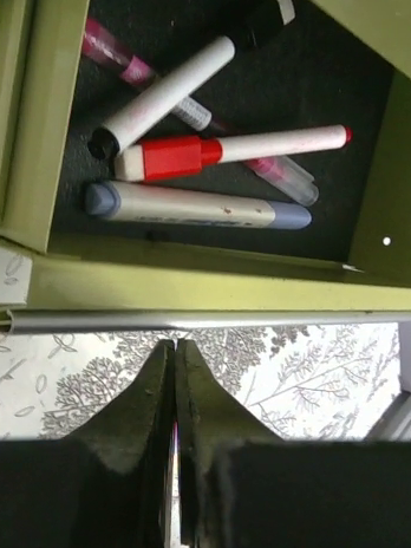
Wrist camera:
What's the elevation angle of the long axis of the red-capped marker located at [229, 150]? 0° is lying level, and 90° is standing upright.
6°
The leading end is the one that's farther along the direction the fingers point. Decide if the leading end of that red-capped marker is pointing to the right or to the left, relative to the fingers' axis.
right
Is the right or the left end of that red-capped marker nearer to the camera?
left
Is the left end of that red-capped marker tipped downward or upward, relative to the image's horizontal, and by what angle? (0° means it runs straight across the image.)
8° down
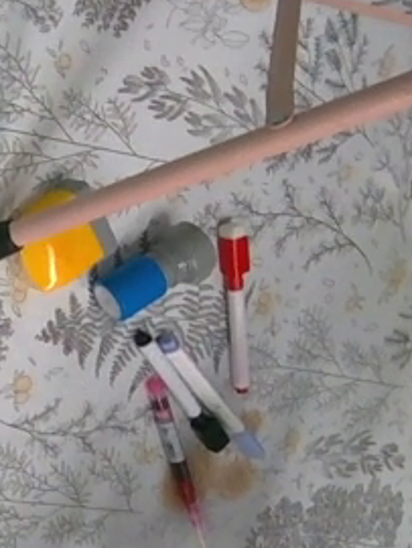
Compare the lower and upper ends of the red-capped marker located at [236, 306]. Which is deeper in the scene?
lower
